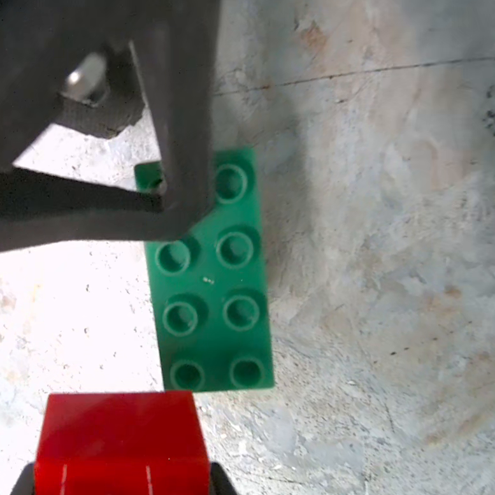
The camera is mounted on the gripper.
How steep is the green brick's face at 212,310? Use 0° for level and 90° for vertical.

8°.

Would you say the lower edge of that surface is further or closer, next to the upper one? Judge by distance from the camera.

Further.

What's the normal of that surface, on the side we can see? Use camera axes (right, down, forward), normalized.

[0.19, 0.14, -0.97]

